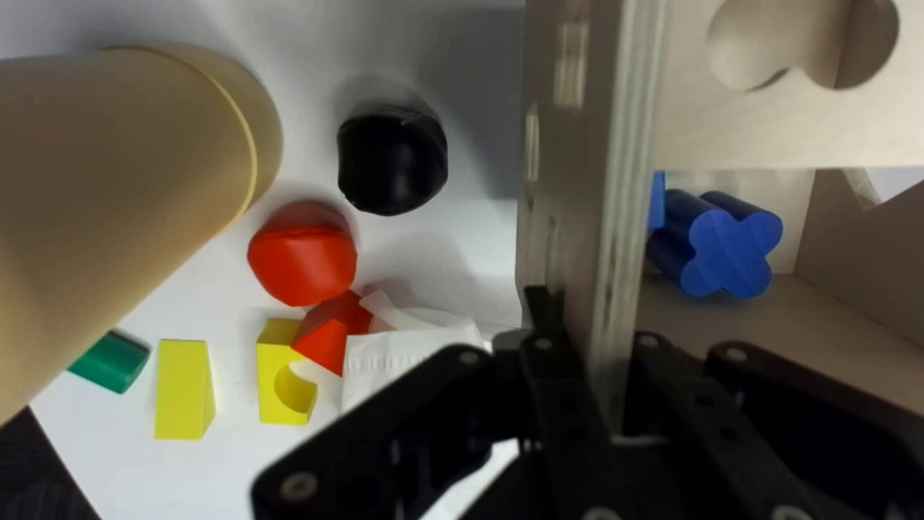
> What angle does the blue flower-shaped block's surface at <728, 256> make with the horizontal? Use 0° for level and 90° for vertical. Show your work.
Normal (right, down, forward): x=0.15, y=0.27, z=-0.95
Up: x=0.04, y=0.41, z=-0.91
Result: 11°
